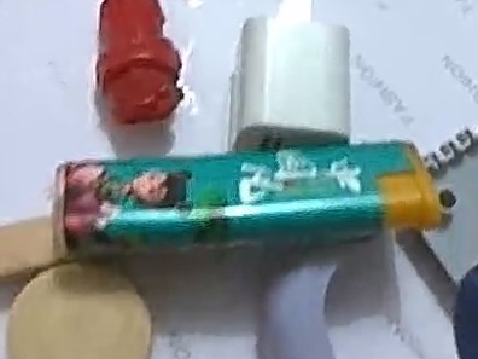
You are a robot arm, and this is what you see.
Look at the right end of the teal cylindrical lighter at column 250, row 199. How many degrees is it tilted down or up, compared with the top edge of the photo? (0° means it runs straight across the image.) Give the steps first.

Ends: right column 443, row 185; left column 55, row 206
Result: 3 degrees up.

